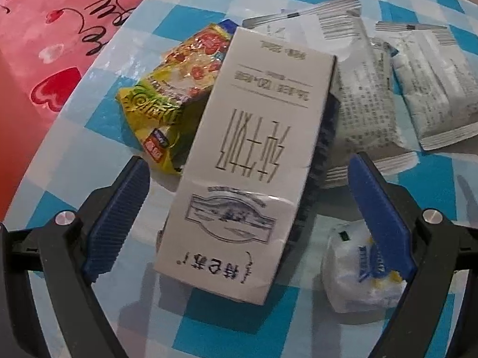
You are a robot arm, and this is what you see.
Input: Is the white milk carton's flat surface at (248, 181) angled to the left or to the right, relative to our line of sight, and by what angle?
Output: 0°
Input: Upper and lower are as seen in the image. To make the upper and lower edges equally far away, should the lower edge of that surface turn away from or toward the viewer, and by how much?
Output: turn it 1° away from the viewer
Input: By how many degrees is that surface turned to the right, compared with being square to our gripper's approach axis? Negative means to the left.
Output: -1
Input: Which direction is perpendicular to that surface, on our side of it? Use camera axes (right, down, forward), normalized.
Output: [-0.04, -0.02, -1.00]
